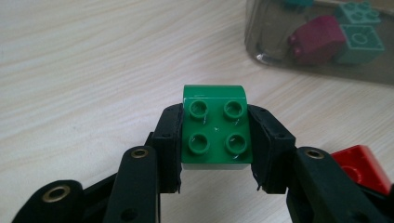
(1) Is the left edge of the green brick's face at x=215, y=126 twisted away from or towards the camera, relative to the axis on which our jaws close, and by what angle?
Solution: 0°.
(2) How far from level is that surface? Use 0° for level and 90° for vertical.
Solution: 4°.
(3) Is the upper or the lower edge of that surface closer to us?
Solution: The lower edge.
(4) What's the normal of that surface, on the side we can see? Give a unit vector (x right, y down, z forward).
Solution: x=0.00, y=-0.42, z=-0.91
